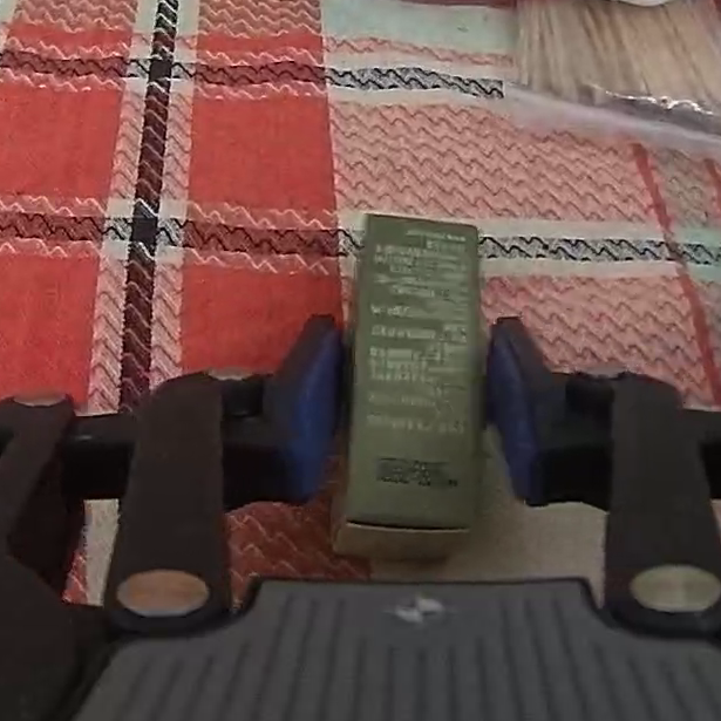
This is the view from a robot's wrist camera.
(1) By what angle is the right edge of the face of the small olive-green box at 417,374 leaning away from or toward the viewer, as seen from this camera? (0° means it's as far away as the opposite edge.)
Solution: away from the viewer by 8°
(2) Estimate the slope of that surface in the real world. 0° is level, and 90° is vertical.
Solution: 6°
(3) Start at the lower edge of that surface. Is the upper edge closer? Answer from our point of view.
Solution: no
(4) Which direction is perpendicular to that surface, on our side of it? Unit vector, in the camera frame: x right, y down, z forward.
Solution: x=0.07, y=-0.49, z=-0.87
